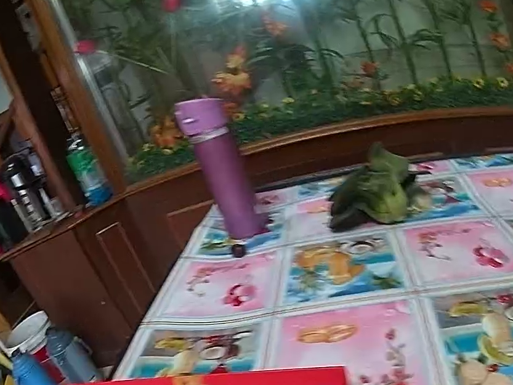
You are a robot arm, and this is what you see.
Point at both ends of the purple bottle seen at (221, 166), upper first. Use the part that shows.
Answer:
(191, 97) and (249, 237)
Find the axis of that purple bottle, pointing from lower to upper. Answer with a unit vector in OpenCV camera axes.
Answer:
[-0.32, -0.90, -0.29]
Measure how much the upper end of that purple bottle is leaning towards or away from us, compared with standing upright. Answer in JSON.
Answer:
{"direction": "towards", "degrees": 1}
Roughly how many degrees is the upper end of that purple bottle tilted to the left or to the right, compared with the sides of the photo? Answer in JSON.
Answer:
{"direction": "left", "degrees": 22}
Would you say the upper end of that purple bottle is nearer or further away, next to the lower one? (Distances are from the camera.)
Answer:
nearer
